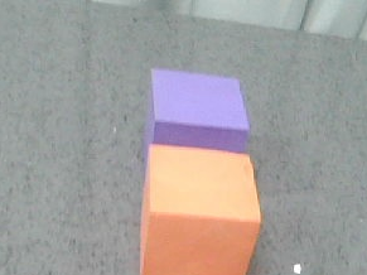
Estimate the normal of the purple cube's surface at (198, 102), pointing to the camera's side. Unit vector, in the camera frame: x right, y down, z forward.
x=0.14, y=-0.81, z=-0.57
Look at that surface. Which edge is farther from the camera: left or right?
Right
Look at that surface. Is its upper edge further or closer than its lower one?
Further
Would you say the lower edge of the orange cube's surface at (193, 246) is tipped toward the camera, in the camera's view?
No
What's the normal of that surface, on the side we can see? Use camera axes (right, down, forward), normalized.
x=0.00, y=0.60, z=-0.80
